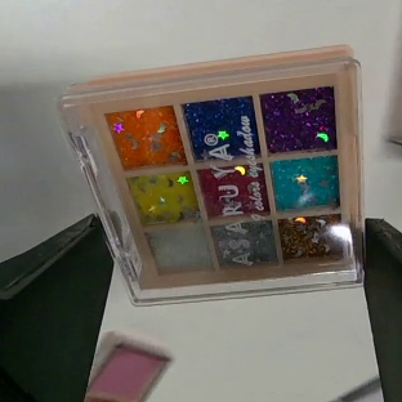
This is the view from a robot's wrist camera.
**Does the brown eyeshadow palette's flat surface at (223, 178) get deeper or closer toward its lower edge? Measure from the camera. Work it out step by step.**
Normal (right, down, forward): [-0.10, 0.58, -0.80]
Result: Deeper

